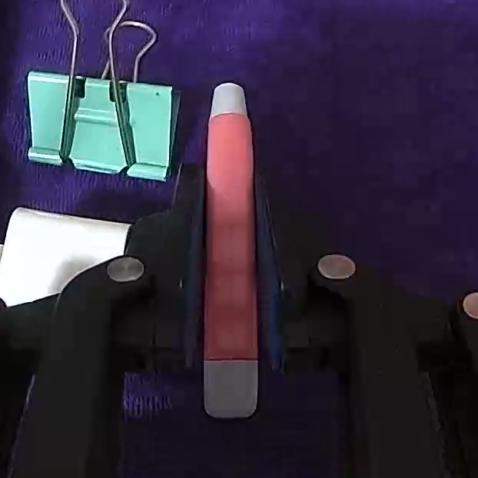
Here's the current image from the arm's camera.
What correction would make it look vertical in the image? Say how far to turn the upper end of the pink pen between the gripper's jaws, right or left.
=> turn it 1° right
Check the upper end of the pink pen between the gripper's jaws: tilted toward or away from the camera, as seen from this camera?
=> away
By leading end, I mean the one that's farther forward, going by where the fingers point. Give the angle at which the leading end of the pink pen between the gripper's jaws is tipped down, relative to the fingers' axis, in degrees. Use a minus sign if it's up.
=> -37
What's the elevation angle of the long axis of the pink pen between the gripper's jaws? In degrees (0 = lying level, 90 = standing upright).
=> 5°
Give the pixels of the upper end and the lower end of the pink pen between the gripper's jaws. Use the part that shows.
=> (229, 83) and (233, 417)
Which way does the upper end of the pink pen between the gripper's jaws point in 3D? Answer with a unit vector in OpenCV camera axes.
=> x=-0.02, y=-0.96, z=0.27
